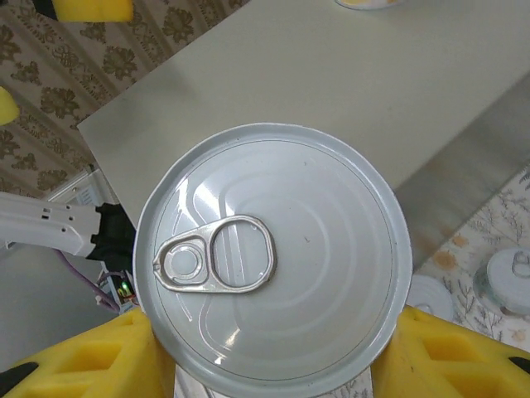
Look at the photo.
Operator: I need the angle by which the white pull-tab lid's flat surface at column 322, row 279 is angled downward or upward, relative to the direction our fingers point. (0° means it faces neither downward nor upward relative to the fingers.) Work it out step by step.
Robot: Normal (right, down, forward): x=-0.08, y=-0.31, z=-0.95
Fingers: x=0.00, y=-0.42, z=0.91
Result: 43° up
